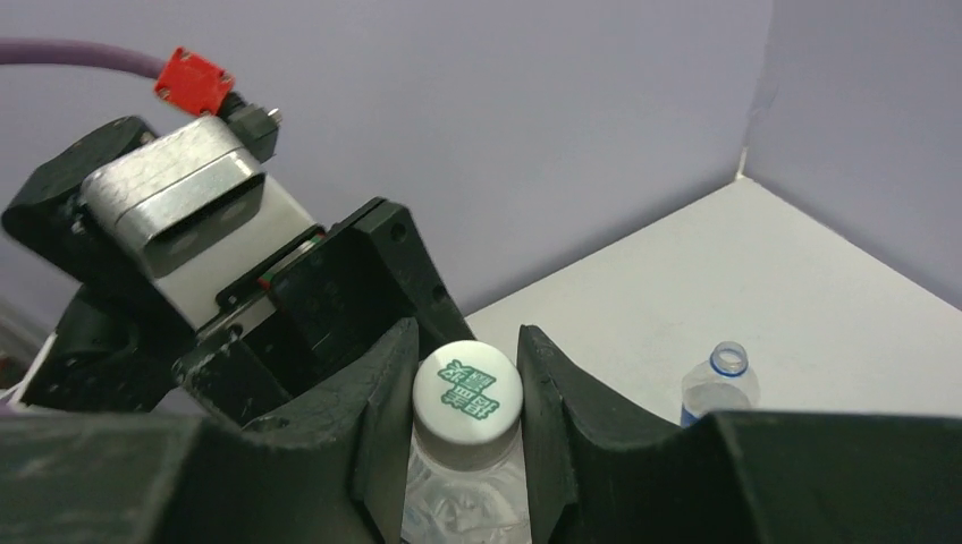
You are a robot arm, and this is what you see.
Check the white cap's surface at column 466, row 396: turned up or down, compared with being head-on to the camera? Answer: up
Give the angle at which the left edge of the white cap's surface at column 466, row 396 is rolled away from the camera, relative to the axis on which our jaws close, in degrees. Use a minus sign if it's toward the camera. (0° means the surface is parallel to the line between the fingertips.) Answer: 2
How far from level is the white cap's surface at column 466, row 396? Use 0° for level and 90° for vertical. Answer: 13 degrees
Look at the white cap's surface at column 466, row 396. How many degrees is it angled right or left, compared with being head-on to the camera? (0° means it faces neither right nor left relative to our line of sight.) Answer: 3 degrees left
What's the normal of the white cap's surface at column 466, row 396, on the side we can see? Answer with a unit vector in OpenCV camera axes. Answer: [-0.02, -0.56, -0.83]
